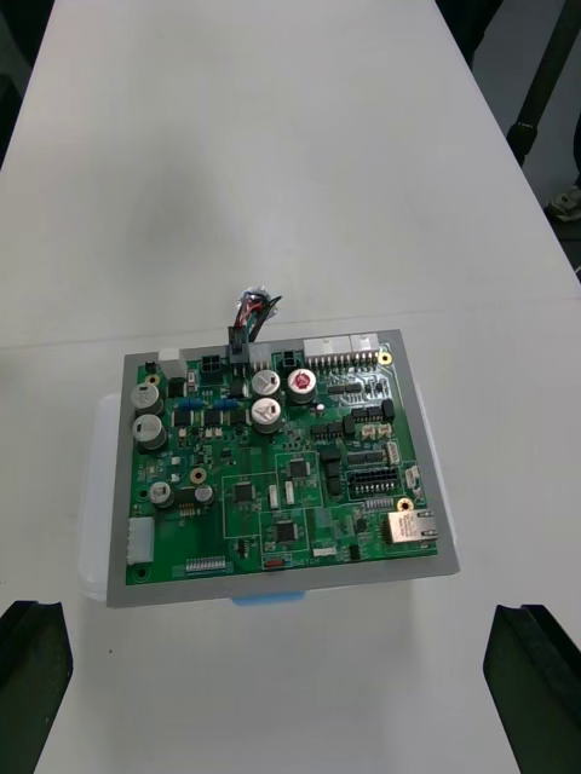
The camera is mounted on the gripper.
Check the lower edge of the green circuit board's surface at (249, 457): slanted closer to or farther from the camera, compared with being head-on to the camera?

Closer.

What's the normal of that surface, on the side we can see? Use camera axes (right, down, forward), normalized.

x=-0.03, y=-0.45, z=-0.89

